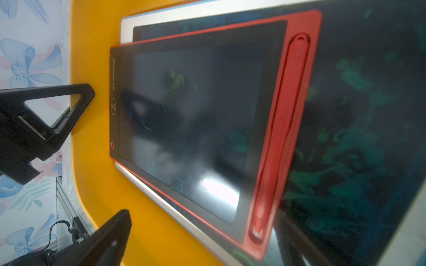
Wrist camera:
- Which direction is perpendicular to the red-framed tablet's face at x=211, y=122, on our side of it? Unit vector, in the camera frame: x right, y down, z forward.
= [-0.53, 0.09, -0.84]
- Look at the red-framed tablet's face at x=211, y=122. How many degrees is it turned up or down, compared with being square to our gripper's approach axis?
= 20° up
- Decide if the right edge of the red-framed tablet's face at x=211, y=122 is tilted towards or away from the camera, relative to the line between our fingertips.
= Towards
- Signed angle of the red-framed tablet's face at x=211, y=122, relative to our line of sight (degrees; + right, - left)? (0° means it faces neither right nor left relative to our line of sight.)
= -32
